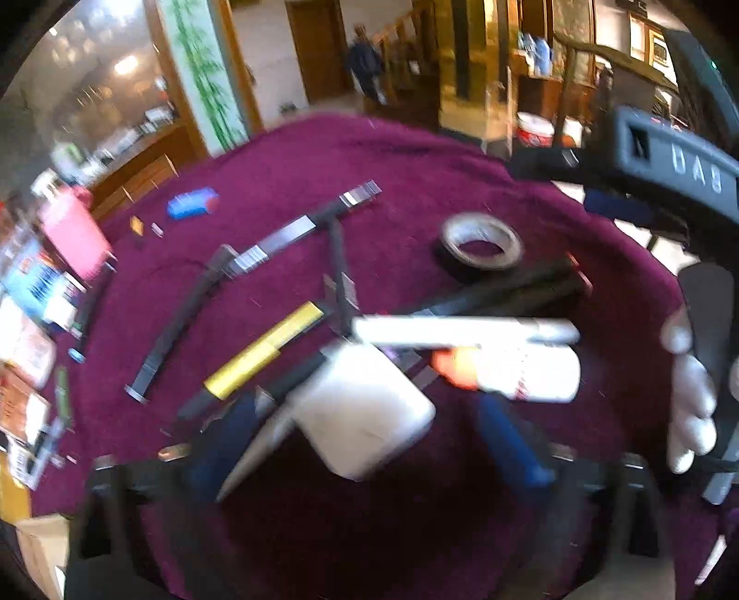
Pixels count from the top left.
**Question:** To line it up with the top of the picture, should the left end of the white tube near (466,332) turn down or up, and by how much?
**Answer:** turn it 1 degree up

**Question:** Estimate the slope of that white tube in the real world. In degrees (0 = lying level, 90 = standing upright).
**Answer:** 6 degrees

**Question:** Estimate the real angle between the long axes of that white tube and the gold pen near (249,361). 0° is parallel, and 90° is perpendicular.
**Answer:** 45 degrees

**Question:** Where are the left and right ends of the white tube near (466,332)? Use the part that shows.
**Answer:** (352,332) and (578,329)

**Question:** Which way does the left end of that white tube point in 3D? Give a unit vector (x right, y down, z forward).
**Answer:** [-1.00, 0.00, 0.03]

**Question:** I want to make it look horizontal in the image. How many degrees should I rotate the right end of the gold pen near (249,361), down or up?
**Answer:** turn it 39 degrees down

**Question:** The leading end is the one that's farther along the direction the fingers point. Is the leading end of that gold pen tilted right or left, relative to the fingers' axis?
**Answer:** right

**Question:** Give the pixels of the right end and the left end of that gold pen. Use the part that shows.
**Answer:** (323,303) and (179,421)

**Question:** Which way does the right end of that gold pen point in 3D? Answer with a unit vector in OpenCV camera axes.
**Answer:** [0.72, -0.58, 0.37]

